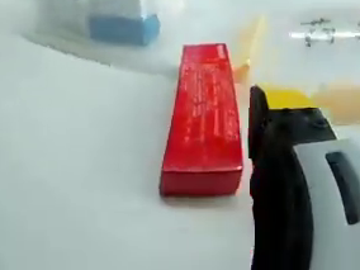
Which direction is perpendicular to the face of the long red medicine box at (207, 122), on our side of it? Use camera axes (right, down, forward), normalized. x=-0.01, y=-0.71, z=-0.71
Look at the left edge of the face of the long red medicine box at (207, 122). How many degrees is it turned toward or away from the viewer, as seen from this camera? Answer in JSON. {"direction": "toward", "degrees": 3}
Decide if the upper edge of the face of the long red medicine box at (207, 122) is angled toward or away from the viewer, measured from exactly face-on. Away.
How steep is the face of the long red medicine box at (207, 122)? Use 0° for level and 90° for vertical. 1°.
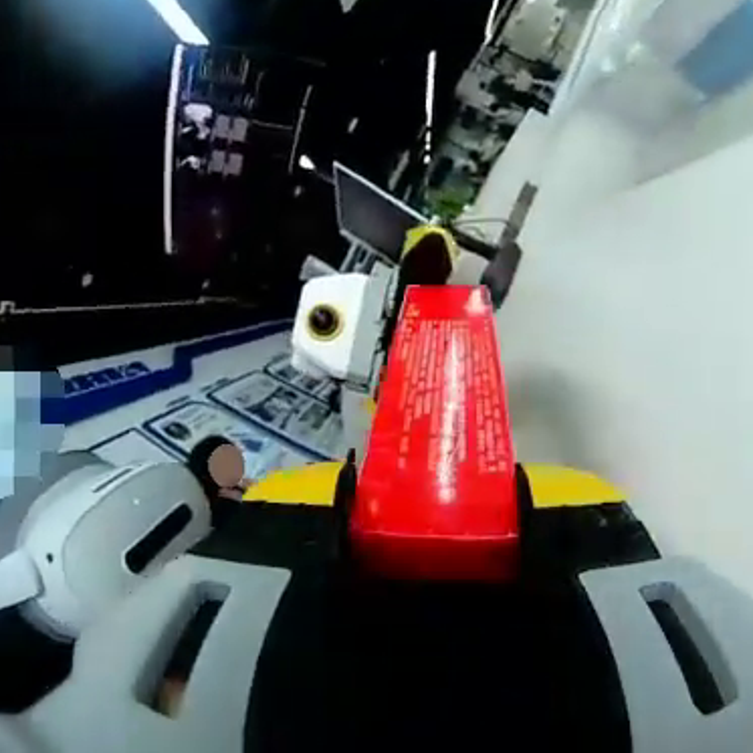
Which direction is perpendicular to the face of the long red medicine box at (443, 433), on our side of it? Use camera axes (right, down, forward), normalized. x=-0.04, y=-0.81, z=-0.58
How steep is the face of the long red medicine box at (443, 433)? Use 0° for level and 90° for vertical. 68°.
